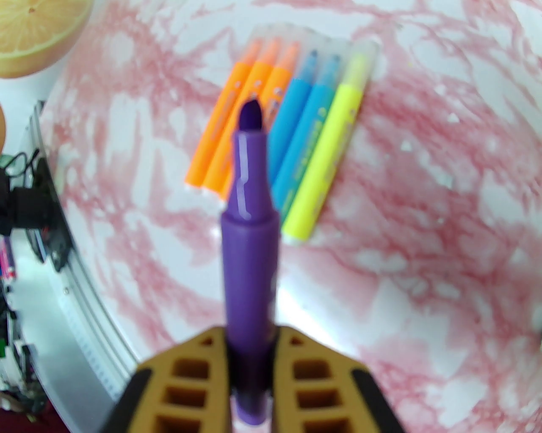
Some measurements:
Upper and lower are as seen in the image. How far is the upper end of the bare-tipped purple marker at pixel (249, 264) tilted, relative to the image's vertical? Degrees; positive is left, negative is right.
0
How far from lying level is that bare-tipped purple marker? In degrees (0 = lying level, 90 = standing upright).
17°
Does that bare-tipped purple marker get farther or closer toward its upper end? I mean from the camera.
closer
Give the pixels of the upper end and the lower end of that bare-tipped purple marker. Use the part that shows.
(251, 98) and (249, 423)
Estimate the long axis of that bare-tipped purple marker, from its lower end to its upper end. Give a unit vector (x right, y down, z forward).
x=0.03, y=-0.95, z=-0.31
